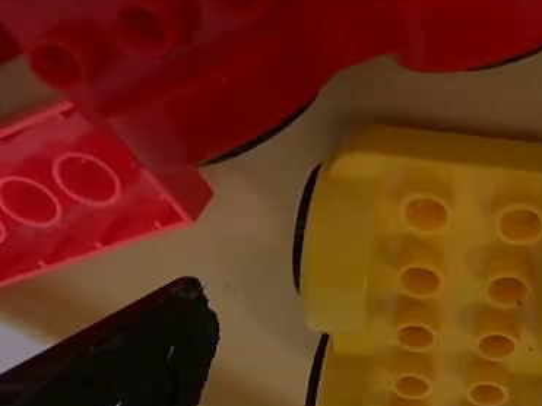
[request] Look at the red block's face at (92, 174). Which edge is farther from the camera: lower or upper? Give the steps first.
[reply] Normal (right, down, forward): [-0.31, 0.66, -0.68]
Result: The lower edge
